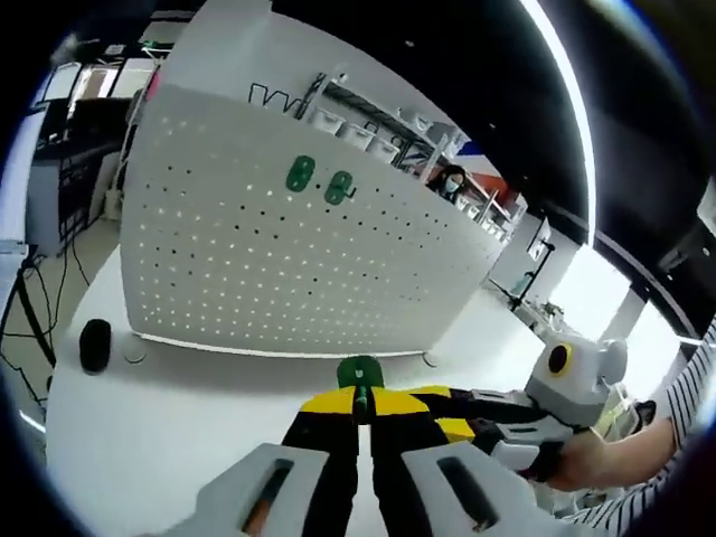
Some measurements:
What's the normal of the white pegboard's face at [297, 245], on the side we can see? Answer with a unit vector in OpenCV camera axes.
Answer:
x=0.38, y=0.53, z=-0.76
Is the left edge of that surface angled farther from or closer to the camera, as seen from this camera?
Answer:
closer to the camera
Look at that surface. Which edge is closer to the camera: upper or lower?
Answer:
the upper edge
